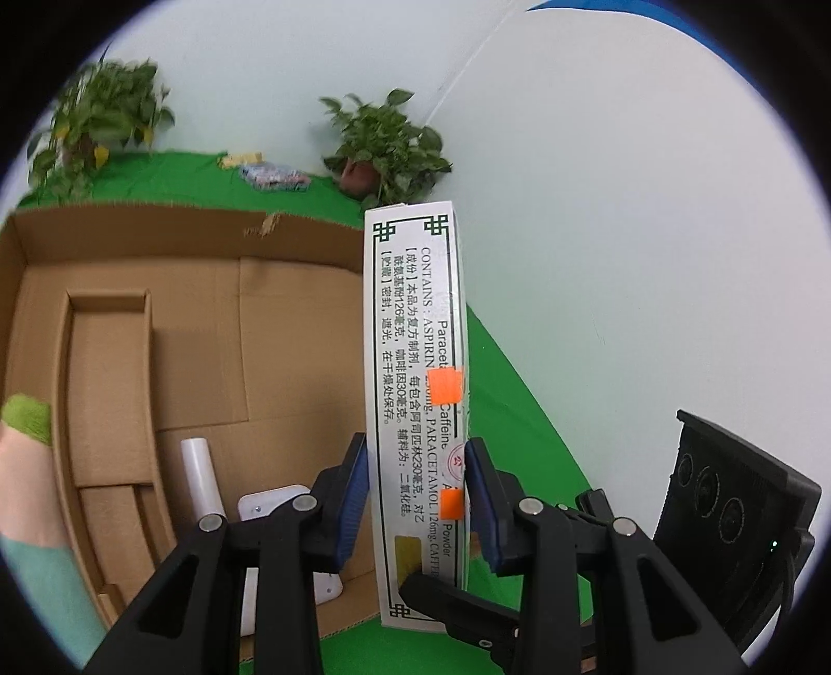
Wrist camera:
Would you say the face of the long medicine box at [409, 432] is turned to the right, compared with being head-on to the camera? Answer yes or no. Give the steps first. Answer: Normal (right, down, forward): x=-0.31, y=-0.07, z=-0.95
Result: no
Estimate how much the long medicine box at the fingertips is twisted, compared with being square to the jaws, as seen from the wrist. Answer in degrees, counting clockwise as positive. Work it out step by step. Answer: Ends: upper [410, 201]; lower [426, 633]
Axis, lower to upper (right, down, forward): x=-0.04, y=-1.00, z=0.08
Fingers: x=-0.01, y=-0.20, z=0.98
Result: -2
